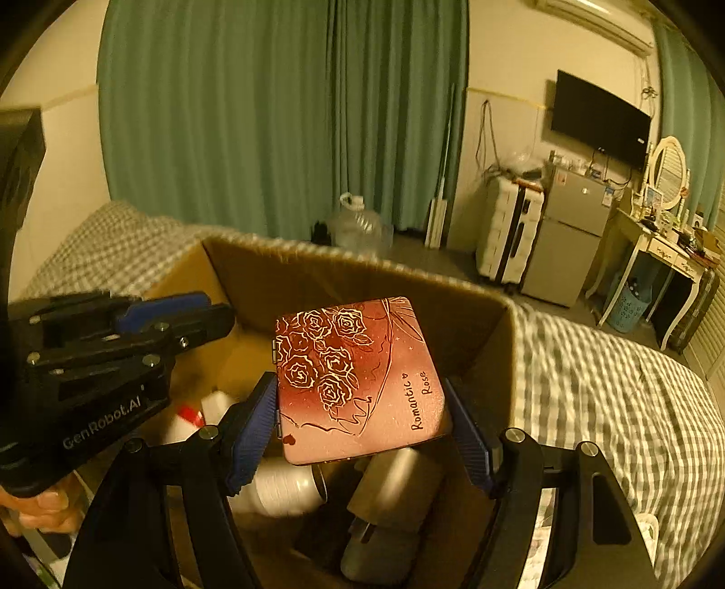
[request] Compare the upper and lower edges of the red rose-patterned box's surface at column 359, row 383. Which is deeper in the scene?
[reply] Upper
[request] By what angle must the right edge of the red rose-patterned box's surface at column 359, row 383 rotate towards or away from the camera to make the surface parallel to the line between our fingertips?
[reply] Turn it 1° away from the camera
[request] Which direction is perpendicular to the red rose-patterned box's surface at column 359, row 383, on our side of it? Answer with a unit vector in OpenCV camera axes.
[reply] x=0.00, y=-0.65, z=-0.76
